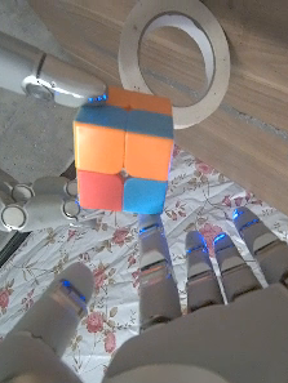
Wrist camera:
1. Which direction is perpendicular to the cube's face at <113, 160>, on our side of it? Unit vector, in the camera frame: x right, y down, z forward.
x=-0.08, y=0.52, z=-0.85
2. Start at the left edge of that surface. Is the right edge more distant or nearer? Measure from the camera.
nearer
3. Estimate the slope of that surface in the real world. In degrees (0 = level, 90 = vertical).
60 degrees
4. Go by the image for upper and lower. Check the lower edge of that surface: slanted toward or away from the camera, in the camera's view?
away from the camera
